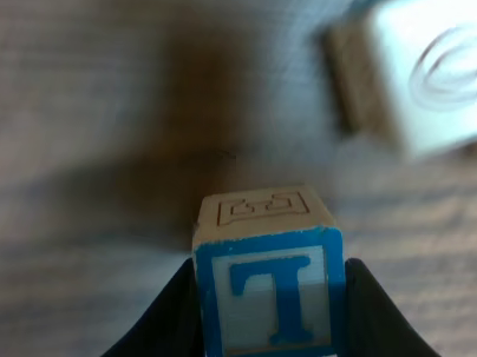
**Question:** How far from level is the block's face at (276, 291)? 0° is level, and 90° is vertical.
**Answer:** 4°

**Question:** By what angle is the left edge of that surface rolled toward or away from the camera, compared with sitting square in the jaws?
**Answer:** 5° toward

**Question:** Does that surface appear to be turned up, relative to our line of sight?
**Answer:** No

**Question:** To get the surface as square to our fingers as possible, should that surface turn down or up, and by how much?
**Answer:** Turn it 20° down

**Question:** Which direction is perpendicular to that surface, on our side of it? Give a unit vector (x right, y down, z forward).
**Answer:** (0.02, 0.19, -0.98)

